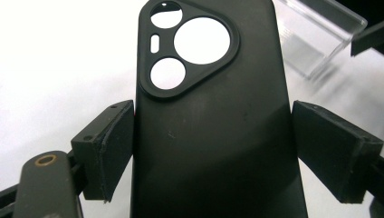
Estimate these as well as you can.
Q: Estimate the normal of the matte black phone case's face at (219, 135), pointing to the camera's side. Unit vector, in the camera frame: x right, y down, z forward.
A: x=-0.04, y=-0.25, z=-0.97
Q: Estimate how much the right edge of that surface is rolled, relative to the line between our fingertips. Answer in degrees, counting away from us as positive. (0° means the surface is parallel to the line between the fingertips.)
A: -2
